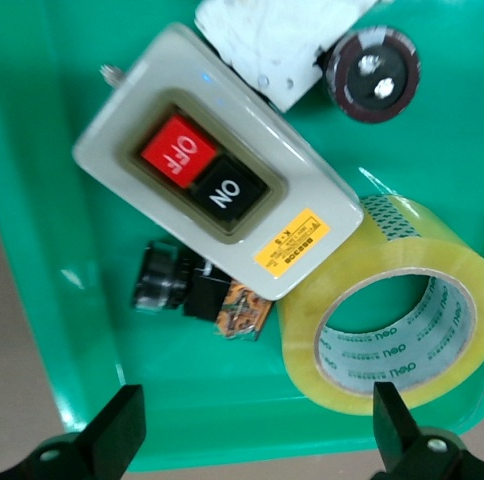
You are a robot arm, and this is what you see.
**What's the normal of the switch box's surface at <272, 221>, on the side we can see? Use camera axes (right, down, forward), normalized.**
(0.07, 0.42, -0.91)

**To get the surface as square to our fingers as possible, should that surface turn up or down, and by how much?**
turn it 21° up

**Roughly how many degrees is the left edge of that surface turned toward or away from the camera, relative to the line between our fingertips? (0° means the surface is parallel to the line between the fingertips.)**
9° toward

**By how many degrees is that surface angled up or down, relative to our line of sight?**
22° down

